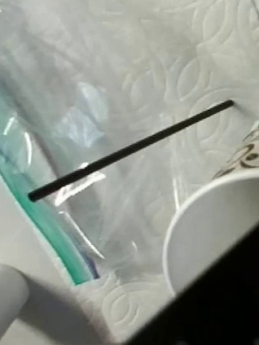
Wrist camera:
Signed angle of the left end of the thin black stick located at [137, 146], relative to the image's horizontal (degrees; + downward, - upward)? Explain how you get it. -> Ends: left [28, 198]; right [232, 101]
Result: 25
